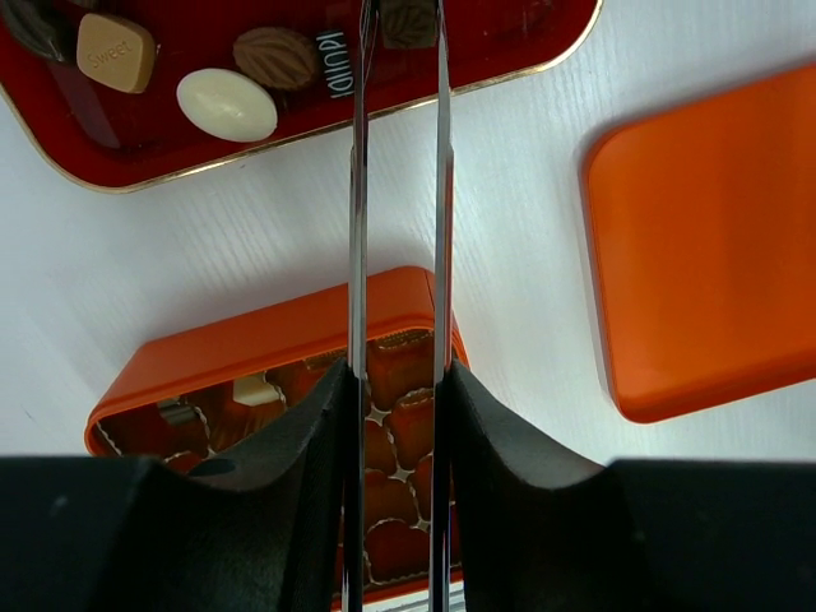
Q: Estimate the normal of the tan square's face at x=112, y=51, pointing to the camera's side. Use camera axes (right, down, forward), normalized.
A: x=0.08, y=0.48, z=-0.88
